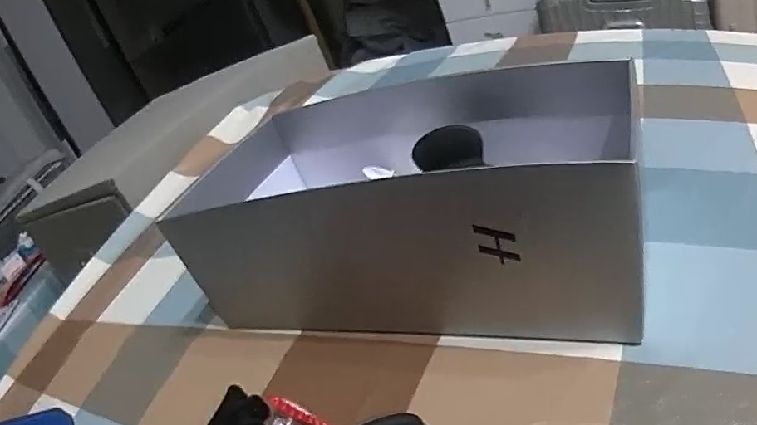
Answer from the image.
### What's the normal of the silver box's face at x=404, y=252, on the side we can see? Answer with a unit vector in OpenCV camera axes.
[-0.37, 0.57, -0.74]

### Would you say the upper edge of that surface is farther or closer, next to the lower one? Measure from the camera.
closer

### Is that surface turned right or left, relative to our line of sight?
left

